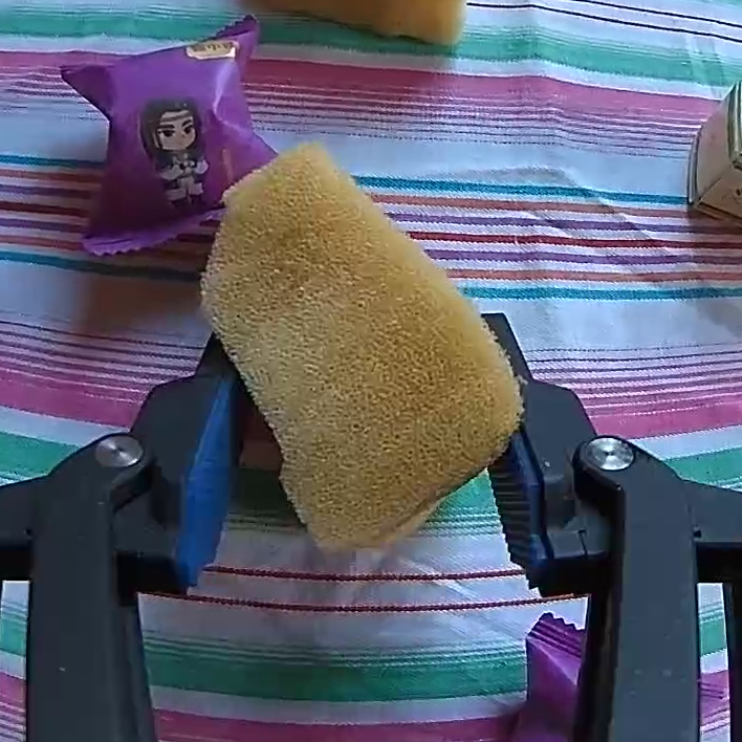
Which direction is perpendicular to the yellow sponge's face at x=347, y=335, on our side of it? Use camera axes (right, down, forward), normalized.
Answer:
[-0.20, -0.09, -0.98]
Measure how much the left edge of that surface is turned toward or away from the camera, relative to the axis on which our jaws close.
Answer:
13 deg away from the camera
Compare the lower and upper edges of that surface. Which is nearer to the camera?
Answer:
the lower edge
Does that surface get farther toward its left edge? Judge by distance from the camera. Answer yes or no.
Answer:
yes
